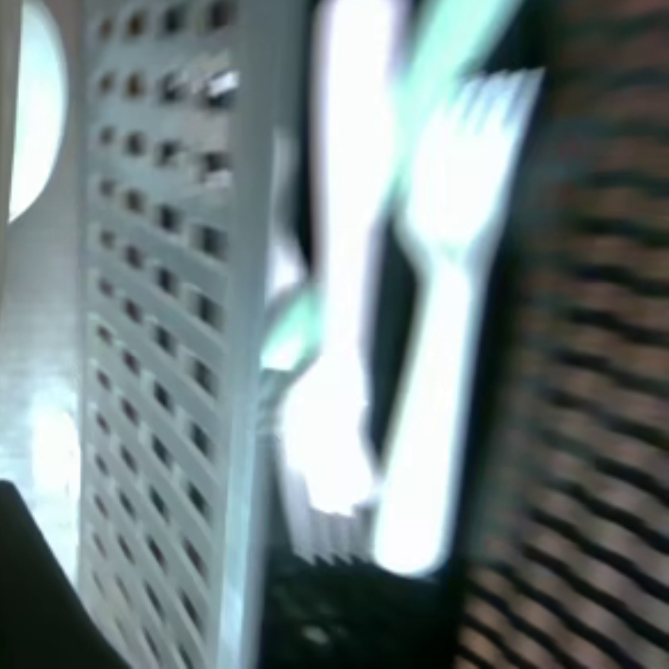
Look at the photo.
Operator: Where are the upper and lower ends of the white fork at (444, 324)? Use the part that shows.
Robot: (479, 72) and (407, 575)
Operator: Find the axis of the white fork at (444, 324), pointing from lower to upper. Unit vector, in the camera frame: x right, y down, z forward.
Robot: [0.11, -0.94, -0.33]
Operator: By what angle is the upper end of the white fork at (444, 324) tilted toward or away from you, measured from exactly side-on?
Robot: Toward by 19°
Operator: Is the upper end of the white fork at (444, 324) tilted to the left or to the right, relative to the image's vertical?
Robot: Right
